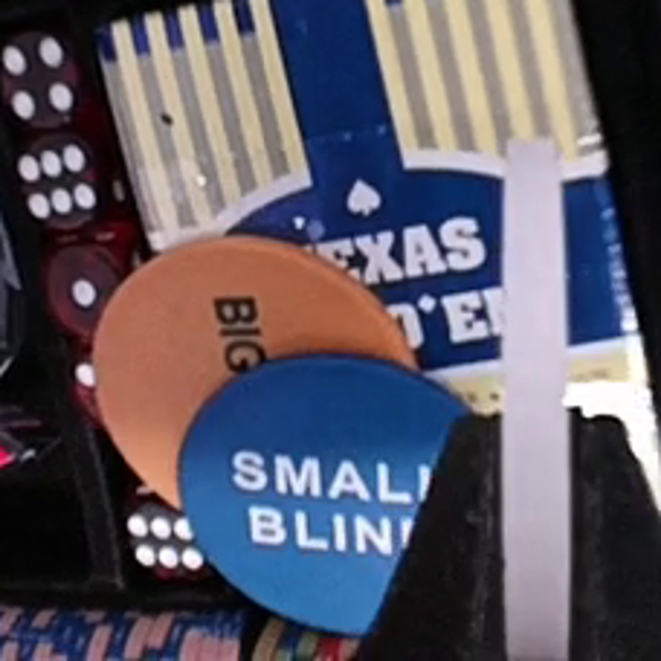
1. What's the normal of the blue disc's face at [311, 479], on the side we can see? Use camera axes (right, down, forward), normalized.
(-0.19, 0.35, -0.92)
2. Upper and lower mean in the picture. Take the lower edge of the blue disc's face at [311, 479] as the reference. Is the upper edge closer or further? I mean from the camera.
Closer.
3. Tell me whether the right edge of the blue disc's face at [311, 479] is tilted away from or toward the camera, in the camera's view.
Toward.
